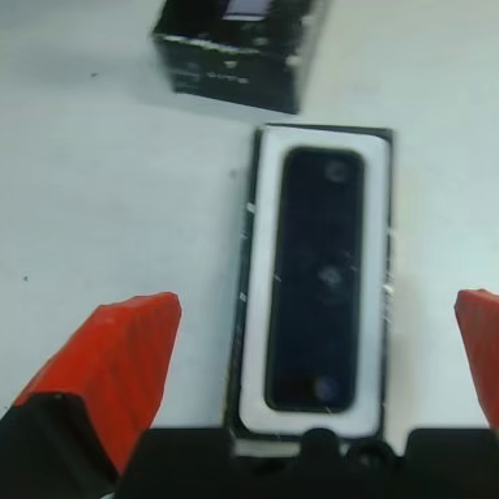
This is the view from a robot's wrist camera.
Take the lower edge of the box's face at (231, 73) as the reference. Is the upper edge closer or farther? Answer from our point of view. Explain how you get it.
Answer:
Normal (right, down, forward): (-0.28, 0.87, -0.41)
Result: Closer
